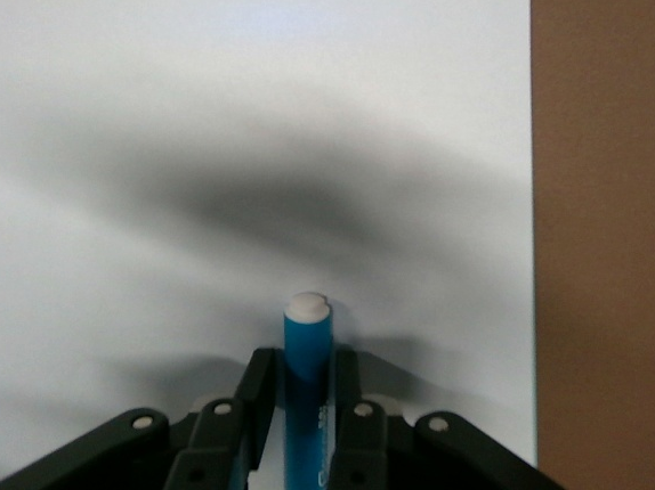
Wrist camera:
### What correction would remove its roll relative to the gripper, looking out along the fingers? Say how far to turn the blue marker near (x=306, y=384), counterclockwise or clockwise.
Turn it counterclockwise by 2°

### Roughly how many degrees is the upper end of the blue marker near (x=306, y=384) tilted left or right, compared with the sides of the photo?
Right by 1°

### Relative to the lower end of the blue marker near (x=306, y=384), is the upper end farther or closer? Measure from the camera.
Closer

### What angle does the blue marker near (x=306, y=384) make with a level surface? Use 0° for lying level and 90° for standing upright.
0°

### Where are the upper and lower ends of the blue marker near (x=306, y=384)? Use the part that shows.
(x=308, y=293) and (x=304, y=489)

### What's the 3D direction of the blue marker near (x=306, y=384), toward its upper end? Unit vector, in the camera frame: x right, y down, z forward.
x=0.03, y=-0.97, z=-0.25

